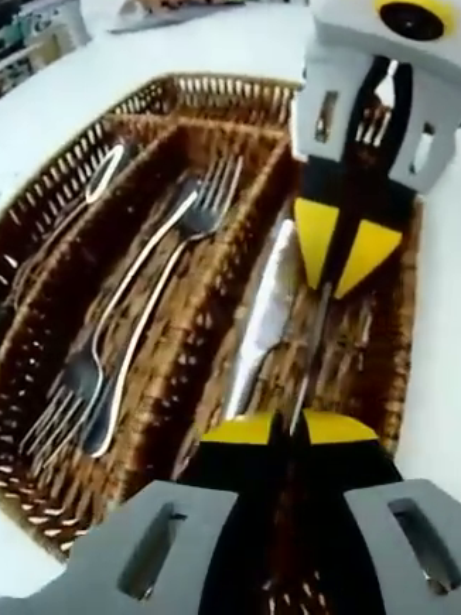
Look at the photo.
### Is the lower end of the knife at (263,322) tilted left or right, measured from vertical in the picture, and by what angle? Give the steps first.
Ends: lower (229,422); upper (297,221)
Result: 19° left.

